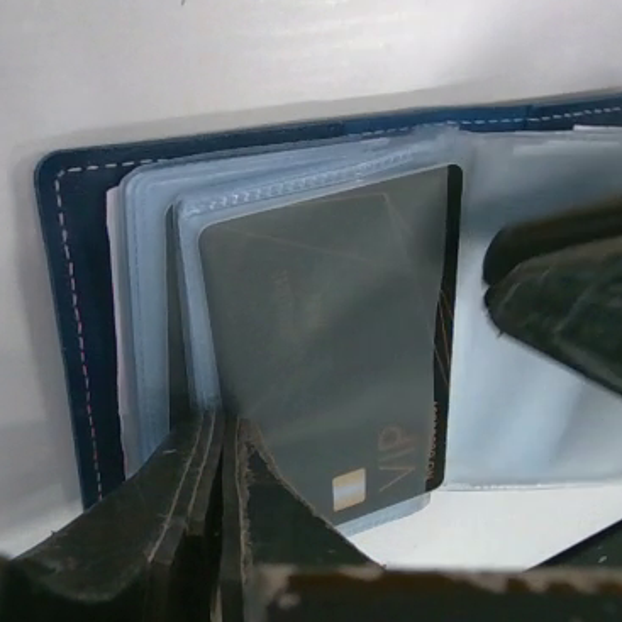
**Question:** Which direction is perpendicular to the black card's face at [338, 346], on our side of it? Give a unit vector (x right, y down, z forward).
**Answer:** x=0.48, y=0.34, z=-0.81

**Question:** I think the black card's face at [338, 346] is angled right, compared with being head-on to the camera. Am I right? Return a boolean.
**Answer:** true

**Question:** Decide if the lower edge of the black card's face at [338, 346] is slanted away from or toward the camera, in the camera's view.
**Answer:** away

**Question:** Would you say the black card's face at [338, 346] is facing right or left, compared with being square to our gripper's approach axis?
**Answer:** right

